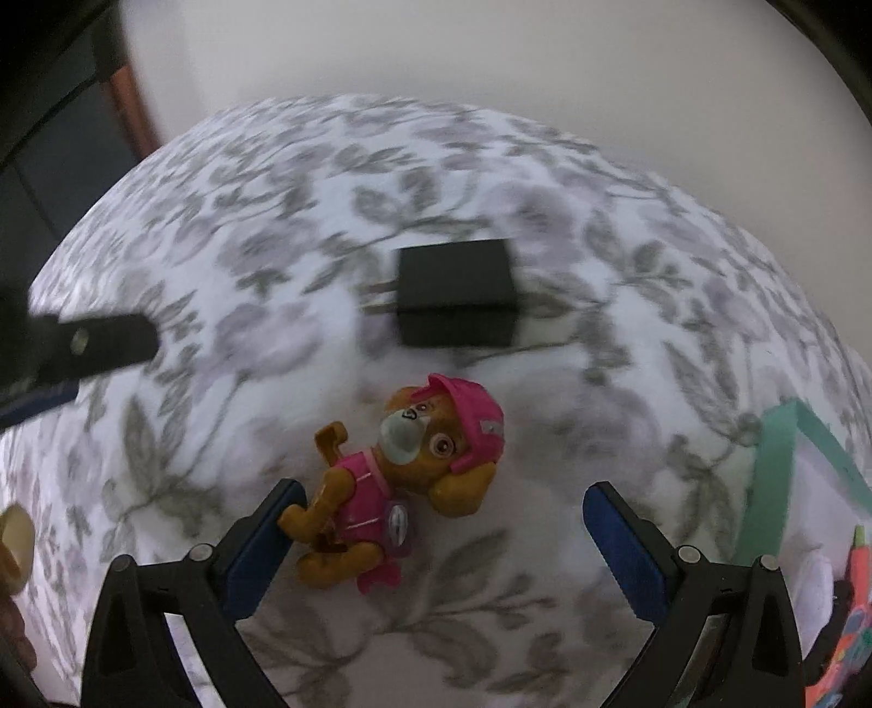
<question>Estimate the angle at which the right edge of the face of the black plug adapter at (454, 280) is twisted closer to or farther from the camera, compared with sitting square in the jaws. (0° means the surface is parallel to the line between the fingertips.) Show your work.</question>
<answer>Normal (right, down, forward): [-0.12, -0.49, -0.87]
Line between the fingertips: [1.00, 0.00, -0.01]
Result: closer by 6°</answer>
